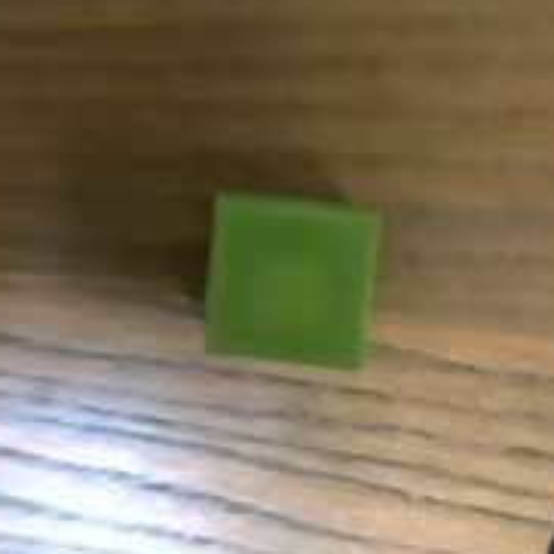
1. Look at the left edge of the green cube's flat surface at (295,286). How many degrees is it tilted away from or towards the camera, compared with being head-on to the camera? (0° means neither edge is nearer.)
Towards the camera by 3°.
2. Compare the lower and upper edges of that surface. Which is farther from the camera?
The lower edge.
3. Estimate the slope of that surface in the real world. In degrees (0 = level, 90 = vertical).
5°.
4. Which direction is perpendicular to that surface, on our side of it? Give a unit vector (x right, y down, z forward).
x=0.03, y=0.17, z=-0.99
